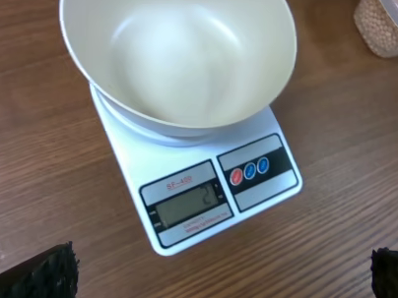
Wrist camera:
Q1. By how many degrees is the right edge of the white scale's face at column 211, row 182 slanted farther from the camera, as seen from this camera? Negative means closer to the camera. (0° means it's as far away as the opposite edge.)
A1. 15

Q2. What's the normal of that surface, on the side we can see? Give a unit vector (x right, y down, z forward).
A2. x=0.21, y=-0.19, z=-0.96

